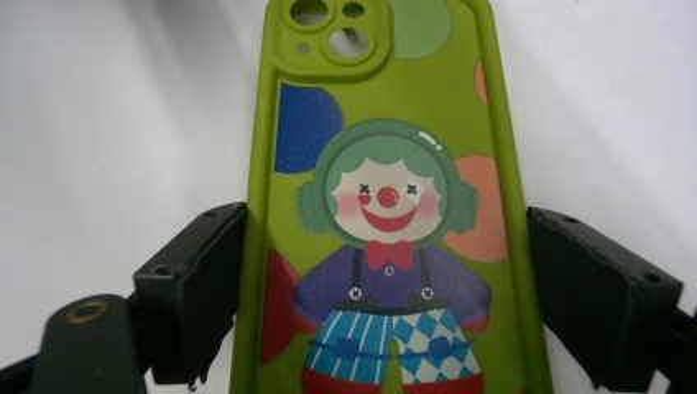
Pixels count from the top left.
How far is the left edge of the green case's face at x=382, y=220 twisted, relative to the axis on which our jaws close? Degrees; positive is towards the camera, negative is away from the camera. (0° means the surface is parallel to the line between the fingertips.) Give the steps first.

Normal (right, down, forward): x=0.00, y=-0.31, z=-0.95
Line between the fingertips: x=1.00, y=0.01, z=0.01
Result: -1

